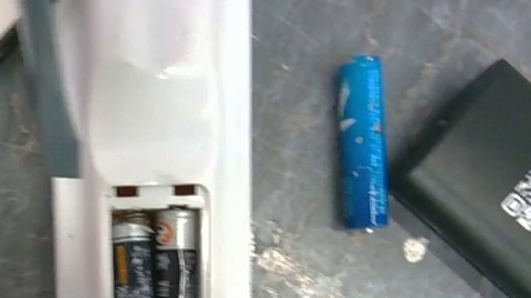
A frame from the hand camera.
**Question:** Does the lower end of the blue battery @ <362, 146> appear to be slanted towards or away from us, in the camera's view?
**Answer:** Towards.

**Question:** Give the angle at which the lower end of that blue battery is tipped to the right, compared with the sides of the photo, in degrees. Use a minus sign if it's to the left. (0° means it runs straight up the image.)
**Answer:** 3

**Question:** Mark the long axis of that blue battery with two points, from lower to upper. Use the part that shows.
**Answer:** <367, 230> and <358, 56>

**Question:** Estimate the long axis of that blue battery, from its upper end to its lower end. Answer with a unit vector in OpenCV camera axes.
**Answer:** (0.11, 0.98, -0.17)

